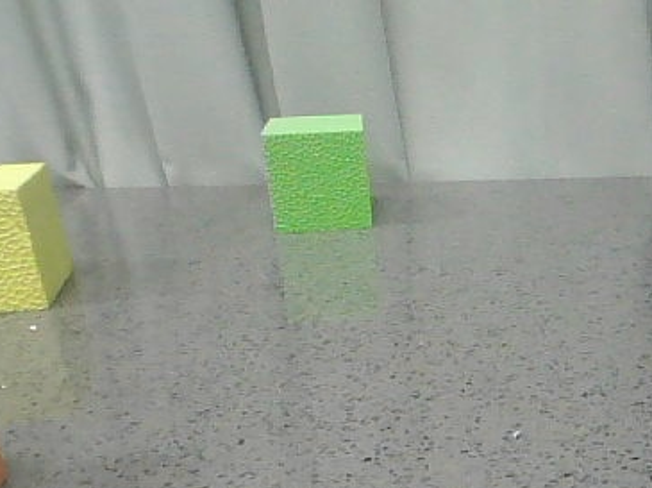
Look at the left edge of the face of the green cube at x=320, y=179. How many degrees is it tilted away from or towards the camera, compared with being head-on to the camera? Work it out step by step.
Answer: Normal (right, down, forward): (-0.02, 0.30, -0.95)
Result: away from the camera by 2°
